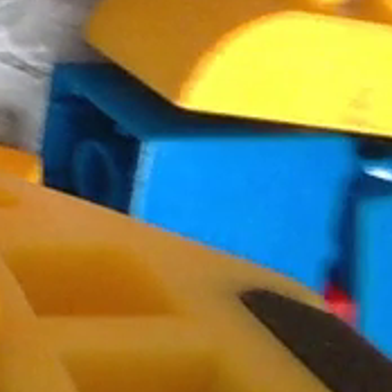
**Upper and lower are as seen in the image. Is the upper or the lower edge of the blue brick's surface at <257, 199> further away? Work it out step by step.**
Normal (right, down, forward): [0.54, 0.47, -0.70]
Result: The lower edge.

